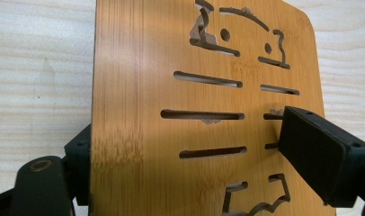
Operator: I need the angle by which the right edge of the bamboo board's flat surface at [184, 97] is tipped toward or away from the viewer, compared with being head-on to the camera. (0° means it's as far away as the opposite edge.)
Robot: Away by 25°.
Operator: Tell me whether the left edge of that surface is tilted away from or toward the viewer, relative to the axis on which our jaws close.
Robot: Toward.
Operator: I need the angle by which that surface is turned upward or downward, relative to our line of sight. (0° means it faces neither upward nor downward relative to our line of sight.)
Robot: Up by 12°.
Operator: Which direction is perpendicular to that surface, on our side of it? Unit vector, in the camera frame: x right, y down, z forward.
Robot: (0.40, -0.13, -0.91)
